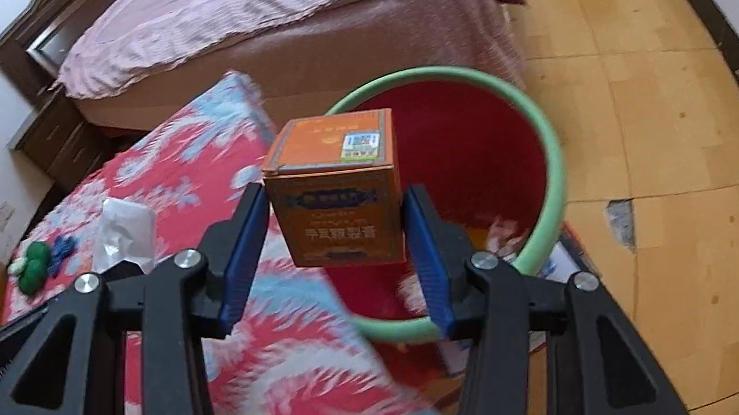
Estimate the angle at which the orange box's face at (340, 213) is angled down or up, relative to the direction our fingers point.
8 deg down

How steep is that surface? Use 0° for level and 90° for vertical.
71 deg

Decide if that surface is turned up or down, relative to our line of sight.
Down

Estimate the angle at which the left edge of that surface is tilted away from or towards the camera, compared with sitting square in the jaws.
7 deg away

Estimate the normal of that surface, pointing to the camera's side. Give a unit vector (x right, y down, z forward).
[-0.04, 0.64, -0.77]

